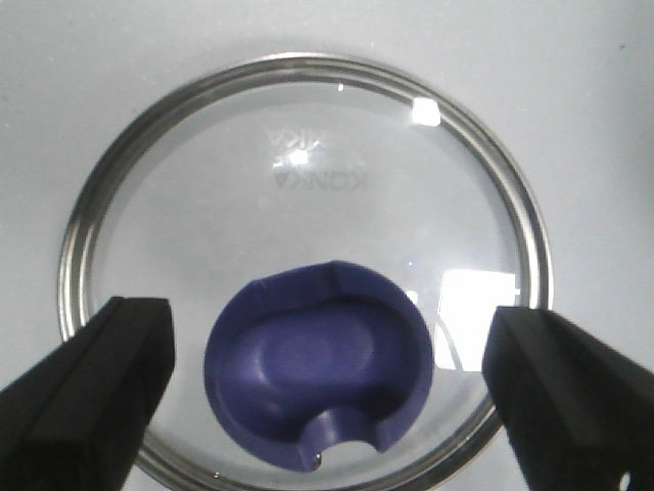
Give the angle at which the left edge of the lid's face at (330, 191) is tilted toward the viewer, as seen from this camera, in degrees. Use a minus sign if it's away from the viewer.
4

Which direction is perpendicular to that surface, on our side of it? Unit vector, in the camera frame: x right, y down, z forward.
[0.06, 0.22, -0.97]

